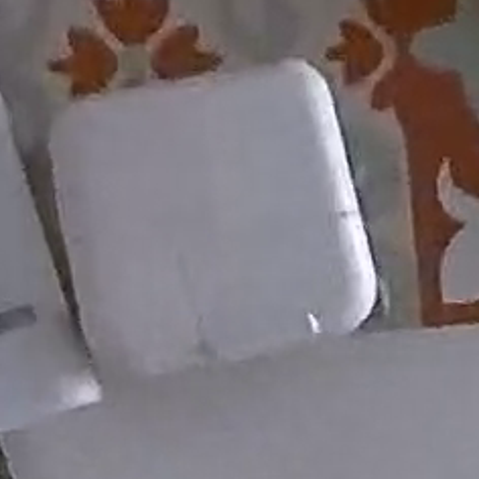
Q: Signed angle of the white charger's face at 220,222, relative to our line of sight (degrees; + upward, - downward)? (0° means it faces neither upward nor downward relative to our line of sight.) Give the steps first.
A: Normal (right, down, forward): [0.03, -0.08, -1.00]
Result: 6
